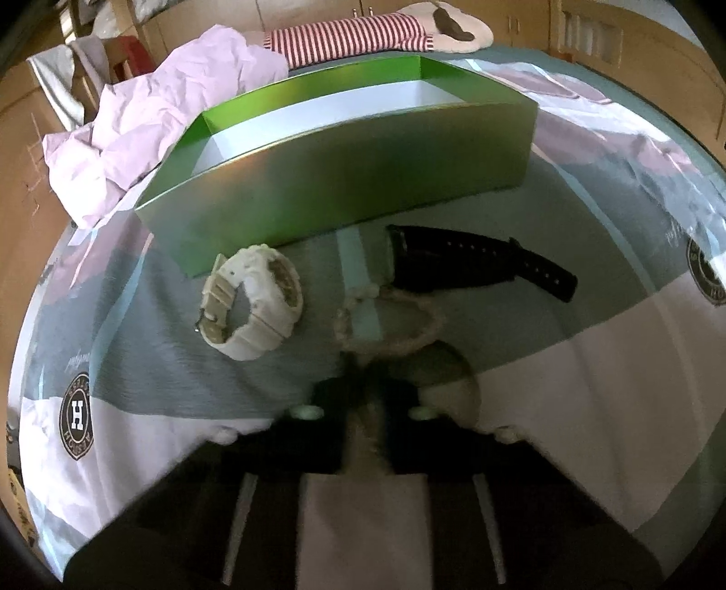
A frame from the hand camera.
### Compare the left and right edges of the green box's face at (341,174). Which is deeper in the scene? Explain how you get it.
Normal (right, down, forward): (0.25, 0.80, -0.54)
Result: Right.

